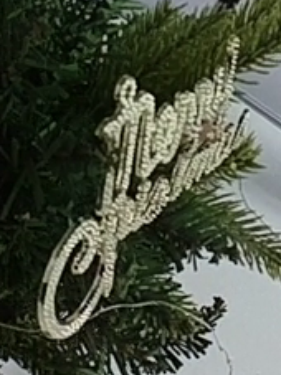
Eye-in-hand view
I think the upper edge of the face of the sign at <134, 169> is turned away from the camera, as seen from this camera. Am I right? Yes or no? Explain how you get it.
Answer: Normal (right, down, forward): (0.83, 0.37, -0.42)
Result: no
